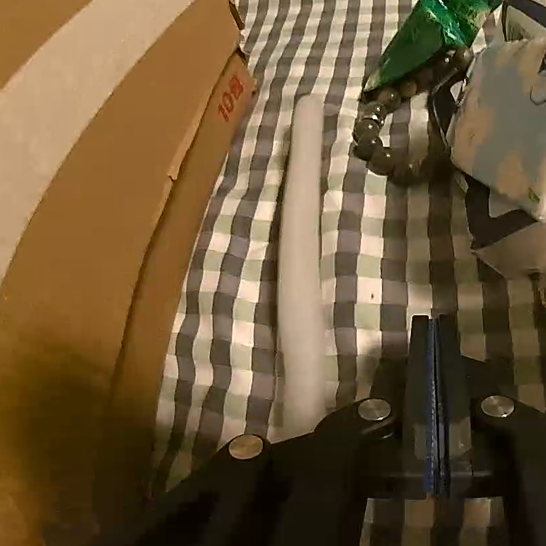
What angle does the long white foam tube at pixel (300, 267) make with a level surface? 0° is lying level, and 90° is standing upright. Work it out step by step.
Ends: upper (308, 96); lower (308, 438)
Axis, lower to upper (right, down, forward): (0.04, -0.89, 0.45)
Up: (-0.40, -0.45, -0.80)
Result: 2 degrees
